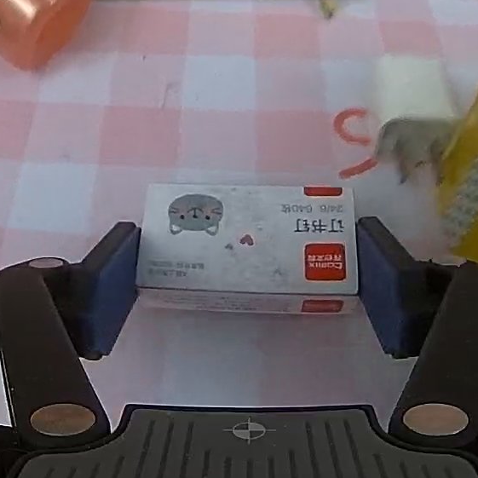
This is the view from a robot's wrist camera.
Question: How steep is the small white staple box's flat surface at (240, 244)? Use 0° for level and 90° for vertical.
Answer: 4 degrees.

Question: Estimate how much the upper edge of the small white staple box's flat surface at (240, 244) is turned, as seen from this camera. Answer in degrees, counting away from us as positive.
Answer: 27

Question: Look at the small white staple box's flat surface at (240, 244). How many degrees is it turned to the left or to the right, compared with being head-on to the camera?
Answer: Left by 1 degree.

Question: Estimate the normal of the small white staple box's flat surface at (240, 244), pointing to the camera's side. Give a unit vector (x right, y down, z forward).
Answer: x=-0.02, y=-0.46, z=-0.89

